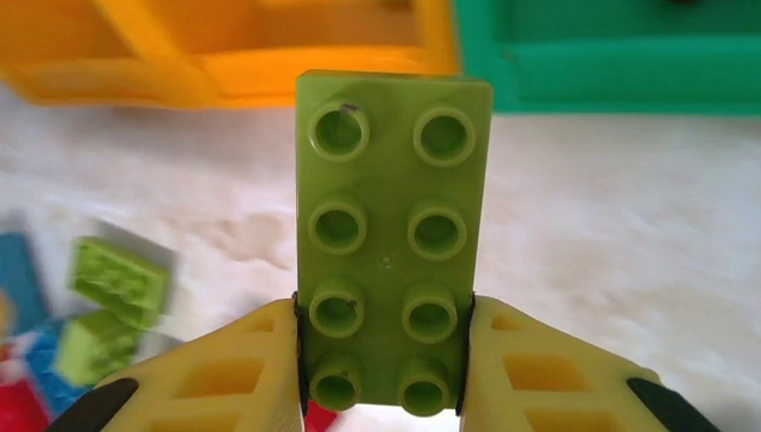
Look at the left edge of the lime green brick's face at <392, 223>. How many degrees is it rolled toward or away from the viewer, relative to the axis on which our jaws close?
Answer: 2 degrees away
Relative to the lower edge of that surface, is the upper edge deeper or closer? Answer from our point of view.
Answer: Closer
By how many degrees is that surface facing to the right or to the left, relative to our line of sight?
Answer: 0 degrees
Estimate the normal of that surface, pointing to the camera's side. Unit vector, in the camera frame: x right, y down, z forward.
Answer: [-0.03, 0.34, -0.94]
